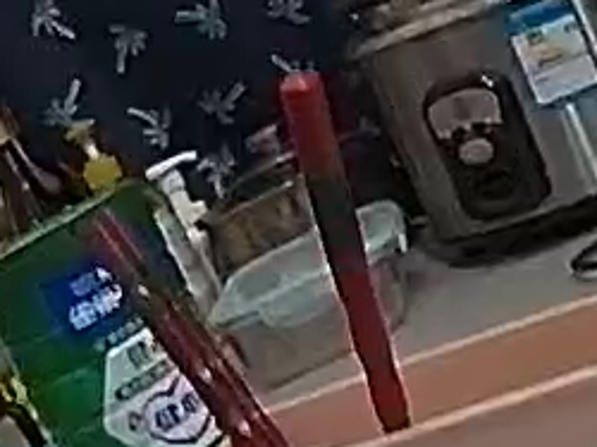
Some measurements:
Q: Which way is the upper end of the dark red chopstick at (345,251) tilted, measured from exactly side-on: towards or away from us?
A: towards
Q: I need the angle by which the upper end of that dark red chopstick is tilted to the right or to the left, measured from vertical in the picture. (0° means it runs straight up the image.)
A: left by 16 degrees
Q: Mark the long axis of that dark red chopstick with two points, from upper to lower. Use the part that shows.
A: (294,70) and (400,432)
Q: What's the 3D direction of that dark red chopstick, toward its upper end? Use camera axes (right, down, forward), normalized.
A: [-0.26, -0.80, -0.53]
